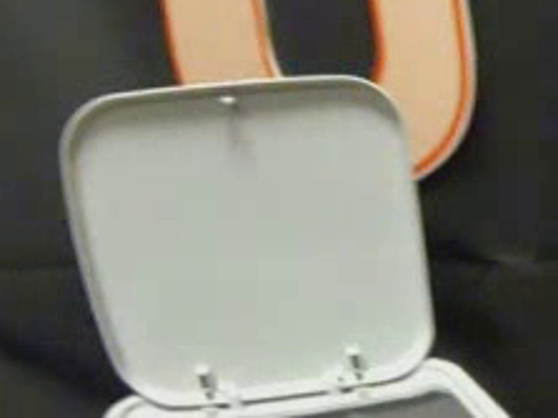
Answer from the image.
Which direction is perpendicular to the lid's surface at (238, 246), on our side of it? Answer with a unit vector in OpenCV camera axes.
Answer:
x=0.08, y=0.18, z=-0.98
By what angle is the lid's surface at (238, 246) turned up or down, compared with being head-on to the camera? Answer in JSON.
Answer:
{"direction": "down", "degrees": 13}
